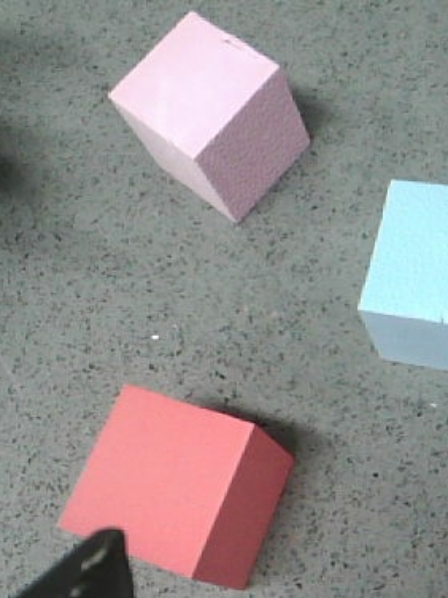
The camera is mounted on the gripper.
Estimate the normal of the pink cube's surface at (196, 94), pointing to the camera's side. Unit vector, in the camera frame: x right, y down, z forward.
[-0.33, -0.41, -0.85]
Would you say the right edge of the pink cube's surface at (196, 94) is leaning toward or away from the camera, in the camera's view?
Toward the camera.
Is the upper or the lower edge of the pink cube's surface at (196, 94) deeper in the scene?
The upper edge.
